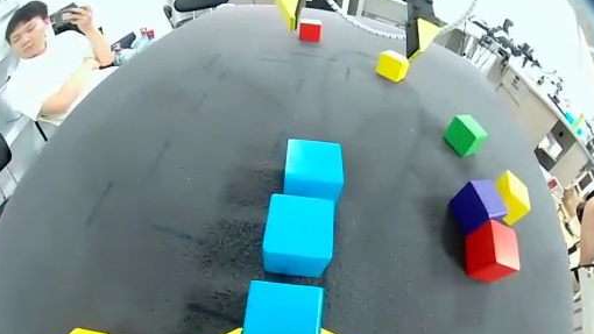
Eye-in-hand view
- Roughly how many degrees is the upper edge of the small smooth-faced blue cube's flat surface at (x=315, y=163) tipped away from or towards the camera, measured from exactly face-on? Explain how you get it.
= Normal (right, down, forward): (0.09, -0.65, -0.75)
Result: away by 42 degrees
